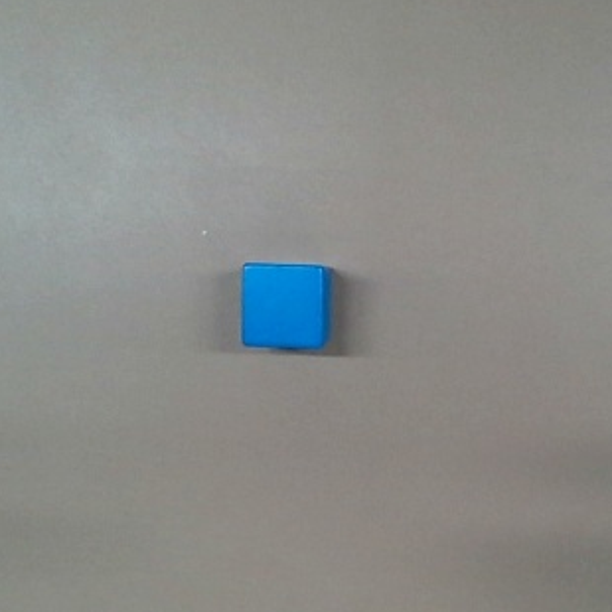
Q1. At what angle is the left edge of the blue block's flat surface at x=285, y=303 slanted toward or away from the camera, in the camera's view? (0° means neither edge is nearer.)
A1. 7 degrees away.

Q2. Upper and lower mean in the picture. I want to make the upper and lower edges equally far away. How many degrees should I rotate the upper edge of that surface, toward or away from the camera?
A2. Turn it 1 degree away from the camera.

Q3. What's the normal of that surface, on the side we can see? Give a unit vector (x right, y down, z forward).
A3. (-0.09, 0.03, -1.00)

